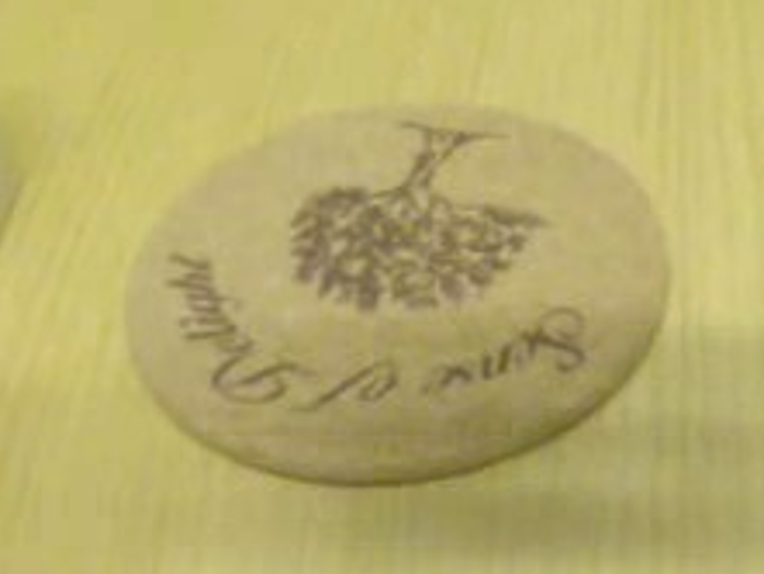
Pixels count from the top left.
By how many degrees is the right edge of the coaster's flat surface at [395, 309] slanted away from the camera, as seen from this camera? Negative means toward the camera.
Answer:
-7
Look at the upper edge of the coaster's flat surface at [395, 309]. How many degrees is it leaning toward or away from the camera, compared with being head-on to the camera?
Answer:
Away by 40°.
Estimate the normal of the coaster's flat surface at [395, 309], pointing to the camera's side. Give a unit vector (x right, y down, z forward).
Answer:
x=-0.10, y=-0.66, z=-0.75
